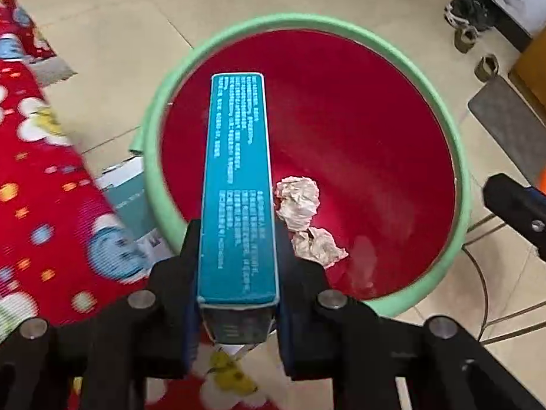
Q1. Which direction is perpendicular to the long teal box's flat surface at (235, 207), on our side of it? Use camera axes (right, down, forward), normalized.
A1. (0.06, -0.54, -0.84)

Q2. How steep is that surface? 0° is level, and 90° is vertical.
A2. 15°

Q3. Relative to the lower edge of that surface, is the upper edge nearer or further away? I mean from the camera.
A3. Further away

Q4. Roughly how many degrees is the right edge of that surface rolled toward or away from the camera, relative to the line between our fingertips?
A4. 1° toward

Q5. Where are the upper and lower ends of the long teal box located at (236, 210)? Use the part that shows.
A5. (236, 72) and (237, 347)

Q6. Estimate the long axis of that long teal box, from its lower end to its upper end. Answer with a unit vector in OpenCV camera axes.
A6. (-0.06, -0.85, 0.53)

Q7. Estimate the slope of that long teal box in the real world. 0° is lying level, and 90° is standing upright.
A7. 6°

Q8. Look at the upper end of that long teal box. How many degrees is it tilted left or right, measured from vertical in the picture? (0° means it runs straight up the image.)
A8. 0°

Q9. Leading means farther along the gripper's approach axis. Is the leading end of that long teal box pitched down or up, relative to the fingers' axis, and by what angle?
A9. 32° up

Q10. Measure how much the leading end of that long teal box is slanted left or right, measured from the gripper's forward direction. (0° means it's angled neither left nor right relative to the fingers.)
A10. 1° left

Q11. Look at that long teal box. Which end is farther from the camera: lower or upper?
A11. Upper

